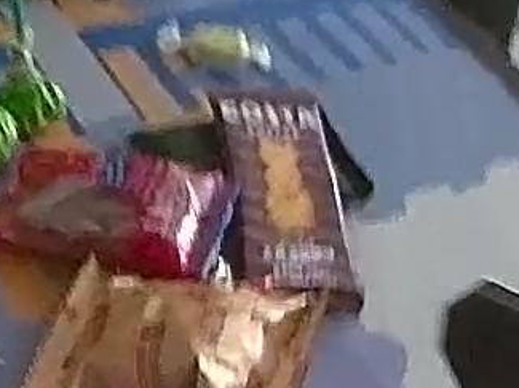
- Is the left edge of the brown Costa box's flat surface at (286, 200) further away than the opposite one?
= No.
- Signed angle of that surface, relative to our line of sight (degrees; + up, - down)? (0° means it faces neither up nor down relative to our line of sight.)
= 39
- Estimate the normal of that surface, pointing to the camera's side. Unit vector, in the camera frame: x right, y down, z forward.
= (0.32, -0.60, -0.73)
